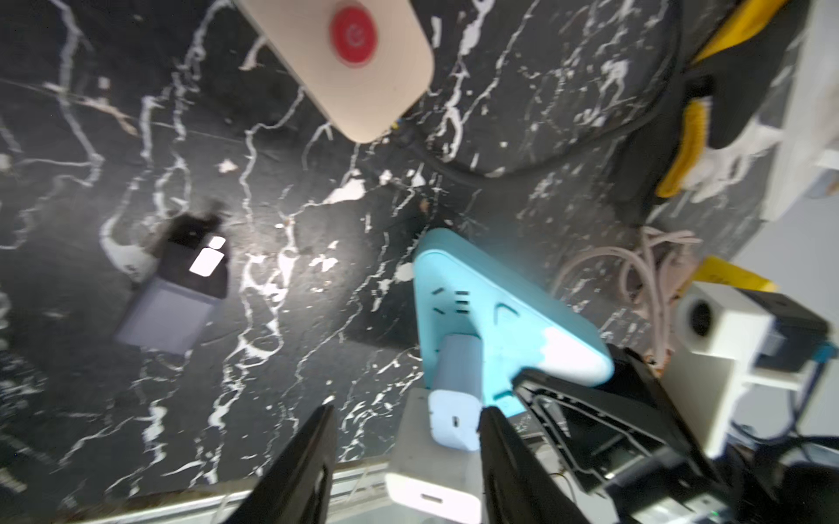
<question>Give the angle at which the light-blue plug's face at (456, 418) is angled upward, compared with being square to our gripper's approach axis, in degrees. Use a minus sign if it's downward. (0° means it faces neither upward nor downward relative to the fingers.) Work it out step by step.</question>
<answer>Normal (right, down, forward): [-0.22, 0.46, -0.86]
Fingers: [-0.03, -0.47, 0.88]
Result: 0</answer>
